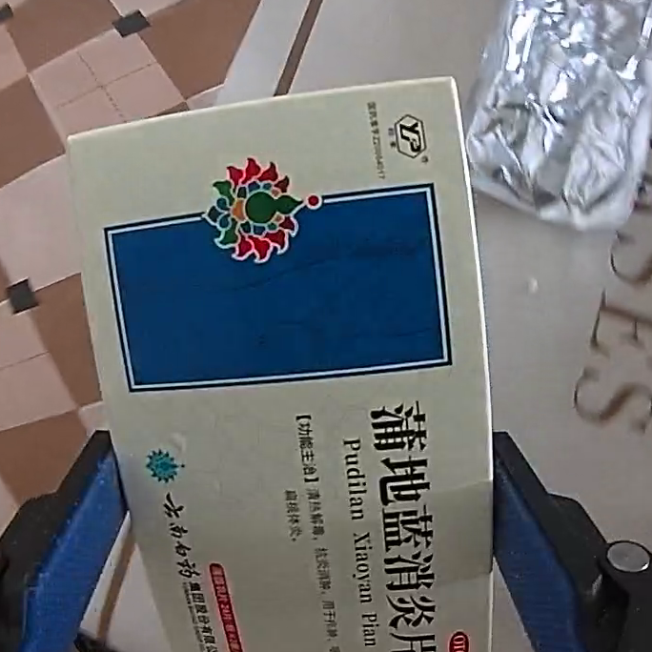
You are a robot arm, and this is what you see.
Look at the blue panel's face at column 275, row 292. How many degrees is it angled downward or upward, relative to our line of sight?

4 deg down

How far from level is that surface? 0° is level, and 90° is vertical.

12 deg

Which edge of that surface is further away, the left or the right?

Left

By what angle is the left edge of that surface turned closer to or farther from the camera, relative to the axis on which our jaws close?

10 deg farther

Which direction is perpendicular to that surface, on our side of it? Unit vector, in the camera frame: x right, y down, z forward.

[-0.12, 0.13, -0.98]

